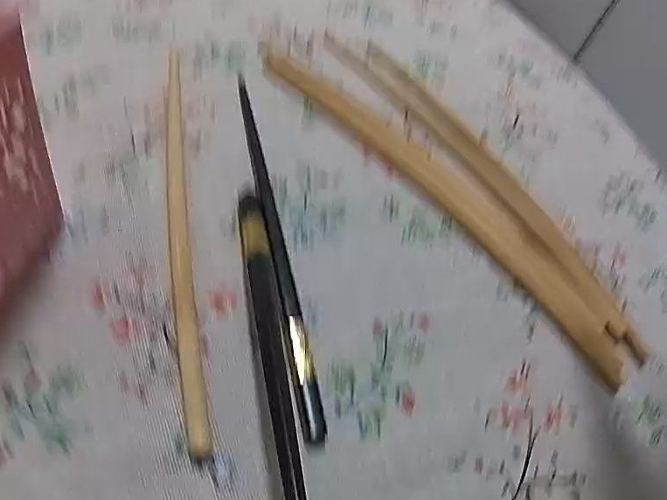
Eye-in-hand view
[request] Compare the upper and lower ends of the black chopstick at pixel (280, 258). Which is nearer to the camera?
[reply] The lower end
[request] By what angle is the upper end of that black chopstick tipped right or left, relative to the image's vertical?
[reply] 13 degrees left
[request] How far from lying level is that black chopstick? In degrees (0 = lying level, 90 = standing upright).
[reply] 2 degrees
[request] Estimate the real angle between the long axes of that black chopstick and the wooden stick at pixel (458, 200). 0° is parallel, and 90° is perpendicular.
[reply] 29 degrees
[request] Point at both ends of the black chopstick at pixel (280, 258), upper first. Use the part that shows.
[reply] (239, 76) and (320, 444)
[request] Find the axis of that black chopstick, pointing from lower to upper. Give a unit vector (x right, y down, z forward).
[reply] (-0.21, -0.76, 0.62)
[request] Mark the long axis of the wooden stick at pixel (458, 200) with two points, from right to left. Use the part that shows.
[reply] (627, 380) and (261, 54)
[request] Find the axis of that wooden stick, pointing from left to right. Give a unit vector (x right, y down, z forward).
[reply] (0.65, 0.65, -0.39)
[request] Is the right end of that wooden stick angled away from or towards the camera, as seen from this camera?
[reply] Towards the camera
